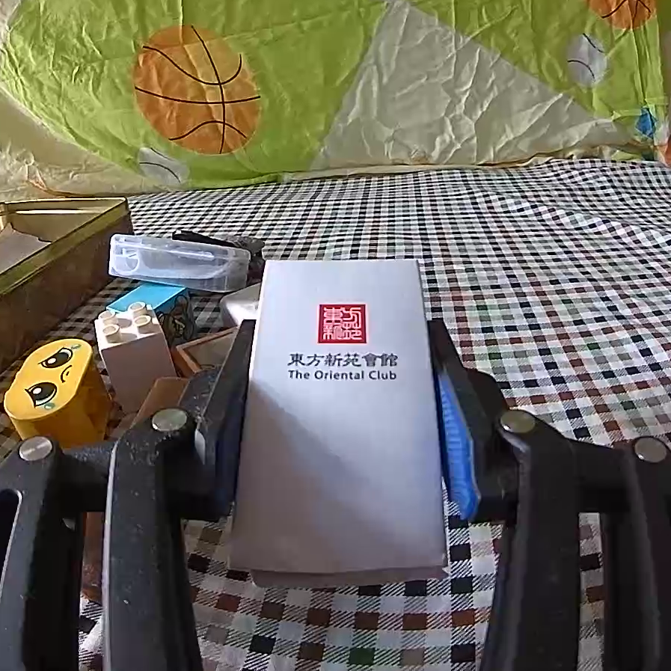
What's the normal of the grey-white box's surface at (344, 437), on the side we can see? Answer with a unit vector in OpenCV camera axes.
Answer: x=-0.02, y=-0.48, z=-0.88
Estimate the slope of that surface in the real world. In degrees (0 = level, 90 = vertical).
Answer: 28 degrees
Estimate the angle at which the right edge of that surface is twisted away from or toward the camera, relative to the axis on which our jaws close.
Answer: 1 degree toward
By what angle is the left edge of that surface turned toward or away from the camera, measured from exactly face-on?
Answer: 0 degrees
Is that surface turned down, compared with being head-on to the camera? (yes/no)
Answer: no
